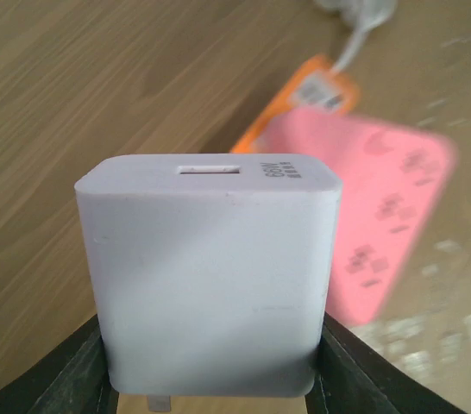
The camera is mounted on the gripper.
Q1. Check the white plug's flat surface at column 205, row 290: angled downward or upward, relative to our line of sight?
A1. down

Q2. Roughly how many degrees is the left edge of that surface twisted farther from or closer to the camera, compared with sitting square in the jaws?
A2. 2 degrees farther

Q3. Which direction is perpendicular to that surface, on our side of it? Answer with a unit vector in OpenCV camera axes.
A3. [0.03, 0.34, -0.94]

